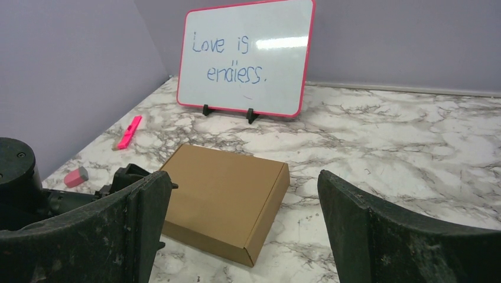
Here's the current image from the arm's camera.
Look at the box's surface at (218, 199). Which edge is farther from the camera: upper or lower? upper
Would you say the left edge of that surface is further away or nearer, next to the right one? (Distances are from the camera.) further away
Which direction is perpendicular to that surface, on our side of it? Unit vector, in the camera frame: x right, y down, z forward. x=-0.21, y=-0.73, z=-0.65
